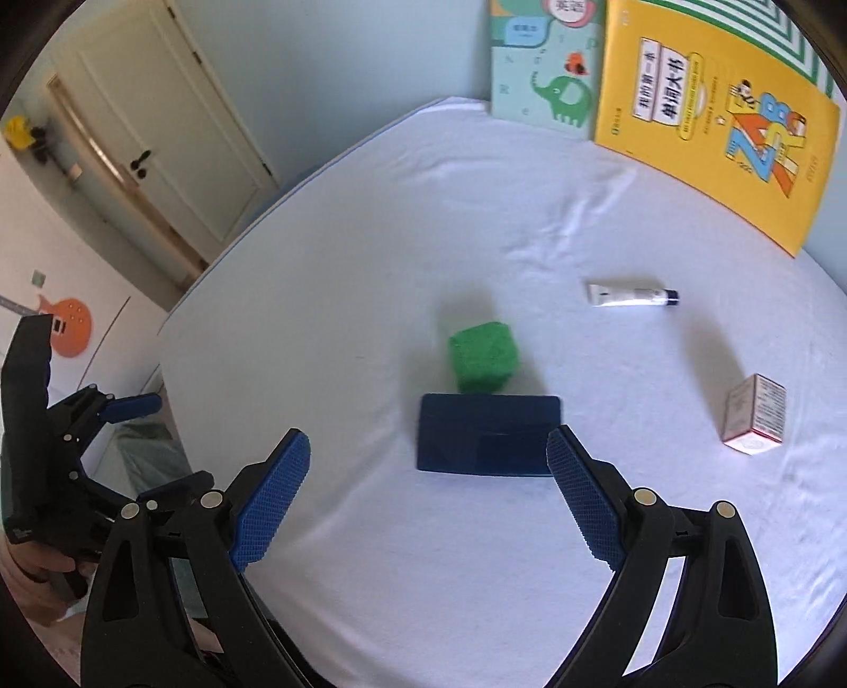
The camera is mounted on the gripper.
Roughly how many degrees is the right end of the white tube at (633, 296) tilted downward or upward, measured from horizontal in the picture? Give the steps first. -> Ends: right (679, 299); left (586, 295)
Result: down by 2°
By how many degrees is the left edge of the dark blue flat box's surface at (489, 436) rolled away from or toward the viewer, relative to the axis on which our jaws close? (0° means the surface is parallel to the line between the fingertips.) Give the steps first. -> Normal (right, down, forward): x=-0.27, y=-0.38, z=-0.88
Line between the fingertips: x=1.00, y=0.00, z=-0.01
Result: away by 15°
